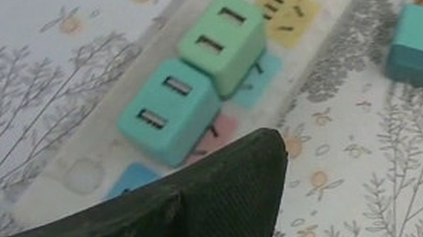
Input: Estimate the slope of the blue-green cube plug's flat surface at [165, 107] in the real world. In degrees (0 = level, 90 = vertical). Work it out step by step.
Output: Normal (right, down, forward): (-0.11, -0.26, -0.96)
Up: (-0.11, -0.26, -0.96)
Result: 0°
